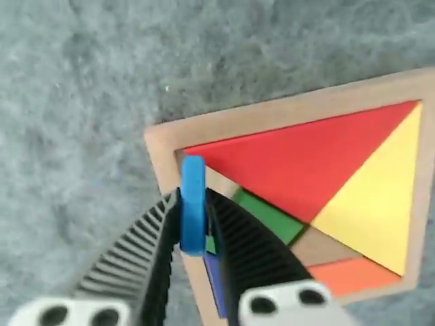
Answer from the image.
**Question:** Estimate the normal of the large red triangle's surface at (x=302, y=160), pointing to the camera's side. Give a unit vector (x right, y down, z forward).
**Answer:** [0.05, 0.43, -0.90]

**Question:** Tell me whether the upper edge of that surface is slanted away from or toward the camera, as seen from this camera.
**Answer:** Toward.

